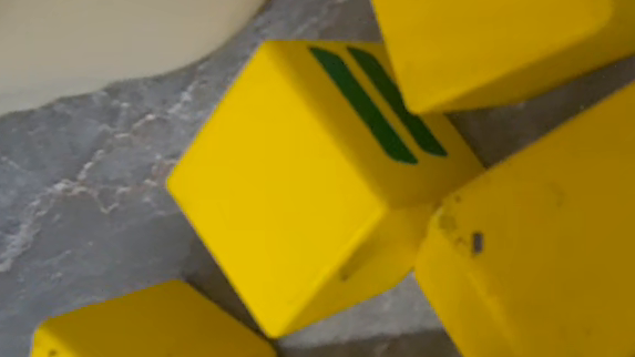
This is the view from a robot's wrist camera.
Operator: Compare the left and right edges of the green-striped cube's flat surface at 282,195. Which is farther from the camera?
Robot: left
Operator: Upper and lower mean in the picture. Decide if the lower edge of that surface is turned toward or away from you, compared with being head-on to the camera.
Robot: away
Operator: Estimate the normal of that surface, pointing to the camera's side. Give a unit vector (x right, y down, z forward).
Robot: x=-0.64, y=0.16, z=-0.75
